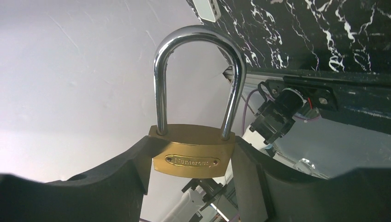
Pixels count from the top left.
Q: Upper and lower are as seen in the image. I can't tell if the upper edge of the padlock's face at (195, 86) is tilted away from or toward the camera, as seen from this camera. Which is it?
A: toward the camera
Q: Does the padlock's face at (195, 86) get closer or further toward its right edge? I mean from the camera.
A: further
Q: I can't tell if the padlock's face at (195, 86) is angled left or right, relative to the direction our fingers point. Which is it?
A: right
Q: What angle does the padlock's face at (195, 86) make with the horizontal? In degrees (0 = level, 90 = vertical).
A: 90 degrees
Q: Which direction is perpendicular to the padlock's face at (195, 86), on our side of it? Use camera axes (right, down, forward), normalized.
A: (0.40, 0.24, -0.88)
